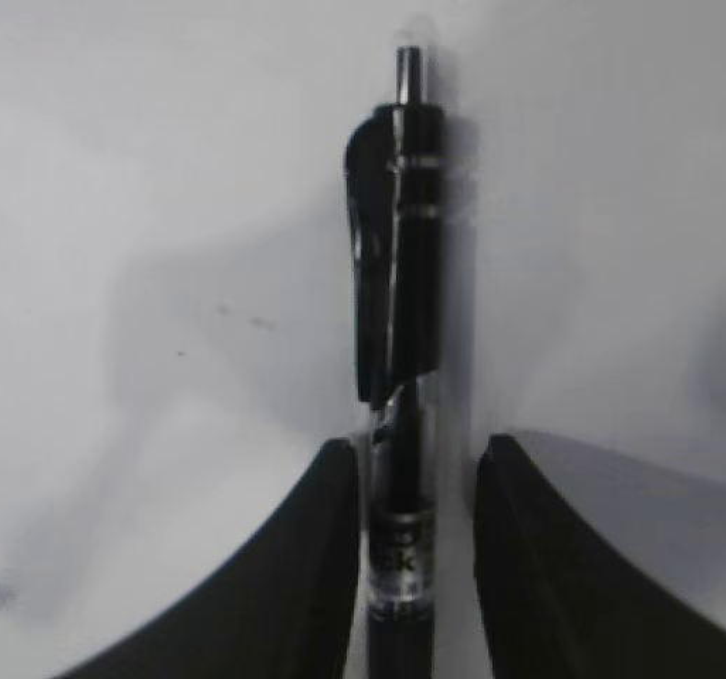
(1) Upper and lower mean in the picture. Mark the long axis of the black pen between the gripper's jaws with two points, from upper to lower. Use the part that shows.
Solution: <396, 47> and <402, 678>
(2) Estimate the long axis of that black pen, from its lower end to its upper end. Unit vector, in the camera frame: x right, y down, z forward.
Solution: (-0.02, -0.99, -0.14)
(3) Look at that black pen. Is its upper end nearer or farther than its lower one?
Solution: nearer
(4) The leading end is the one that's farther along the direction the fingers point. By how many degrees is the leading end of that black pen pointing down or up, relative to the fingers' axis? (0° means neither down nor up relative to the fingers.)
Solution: 71 degrees up
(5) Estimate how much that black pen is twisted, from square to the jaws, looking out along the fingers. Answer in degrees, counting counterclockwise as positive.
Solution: 0
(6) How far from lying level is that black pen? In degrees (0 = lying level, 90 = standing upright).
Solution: 2 degrees
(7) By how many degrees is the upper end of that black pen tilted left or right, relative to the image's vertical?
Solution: 1 degree left
